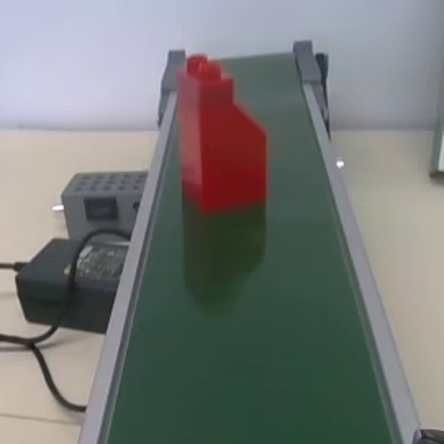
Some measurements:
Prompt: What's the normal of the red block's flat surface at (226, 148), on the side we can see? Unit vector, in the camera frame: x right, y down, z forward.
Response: [0.30, 0.39, -0.87]

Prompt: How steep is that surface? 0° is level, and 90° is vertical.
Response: 89°

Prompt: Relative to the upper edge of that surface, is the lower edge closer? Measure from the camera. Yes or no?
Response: no

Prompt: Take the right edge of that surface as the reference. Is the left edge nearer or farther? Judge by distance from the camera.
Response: nearer

